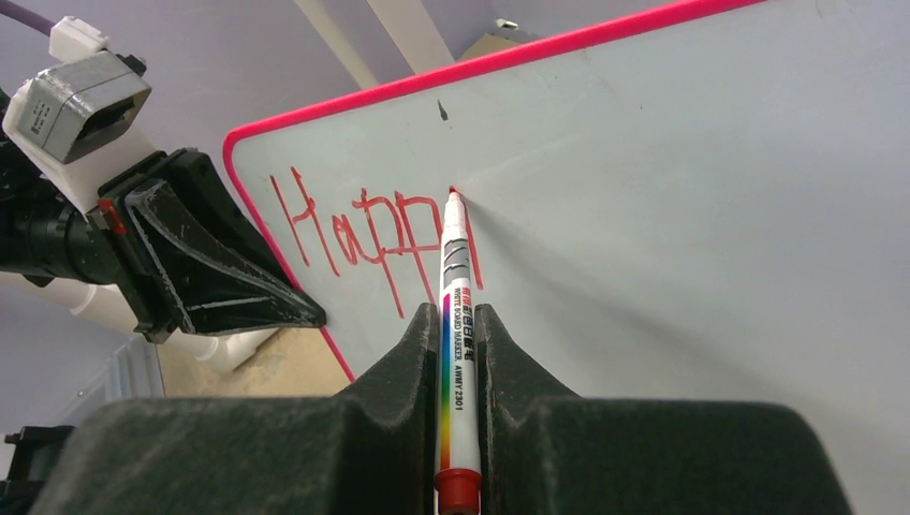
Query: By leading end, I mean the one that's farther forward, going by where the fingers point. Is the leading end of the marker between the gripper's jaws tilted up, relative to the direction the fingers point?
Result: No
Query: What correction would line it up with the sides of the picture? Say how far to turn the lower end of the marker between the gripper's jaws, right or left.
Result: Turn it left by 1°
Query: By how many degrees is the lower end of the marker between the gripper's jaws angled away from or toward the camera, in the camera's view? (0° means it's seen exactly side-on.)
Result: Toward by 55°
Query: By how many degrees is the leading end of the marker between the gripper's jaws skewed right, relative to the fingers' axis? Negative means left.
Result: -2
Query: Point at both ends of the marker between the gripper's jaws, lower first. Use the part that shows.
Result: (460, 514) and (453, 189)
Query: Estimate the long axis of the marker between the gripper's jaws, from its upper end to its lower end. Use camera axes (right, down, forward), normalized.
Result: [0.01, 0.52, -0.85]
